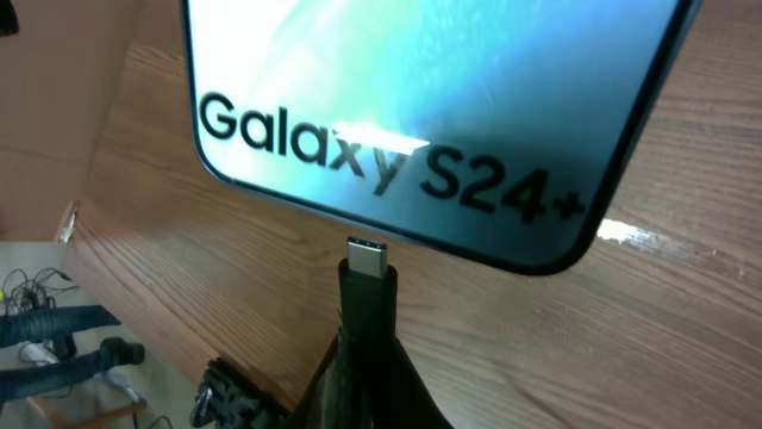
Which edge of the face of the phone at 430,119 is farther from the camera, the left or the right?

The left edge

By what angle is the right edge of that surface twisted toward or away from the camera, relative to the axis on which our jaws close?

19 deg toward the camera

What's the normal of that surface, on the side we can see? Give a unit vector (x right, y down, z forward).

[-0.32, 0.31, -0.90]

